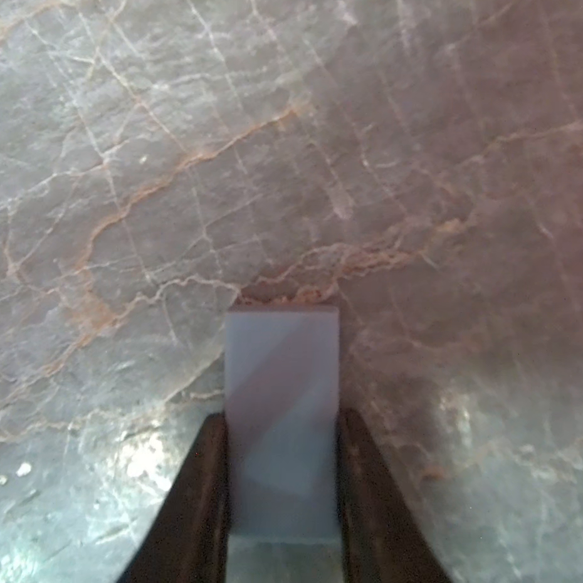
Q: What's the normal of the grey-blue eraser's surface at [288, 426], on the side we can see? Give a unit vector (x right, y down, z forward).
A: (-0.04, 0.15, -0.99)
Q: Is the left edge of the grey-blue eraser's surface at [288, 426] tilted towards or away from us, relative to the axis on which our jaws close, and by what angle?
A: 3° away.
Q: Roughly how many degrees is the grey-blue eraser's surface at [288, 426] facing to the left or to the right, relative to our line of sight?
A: 3° left.
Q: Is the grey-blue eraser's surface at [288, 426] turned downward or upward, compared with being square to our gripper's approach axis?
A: Up.
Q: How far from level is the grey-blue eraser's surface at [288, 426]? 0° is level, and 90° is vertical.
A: 2°.
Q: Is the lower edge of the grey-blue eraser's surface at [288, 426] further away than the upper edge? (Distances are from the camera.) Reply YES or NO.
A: YES
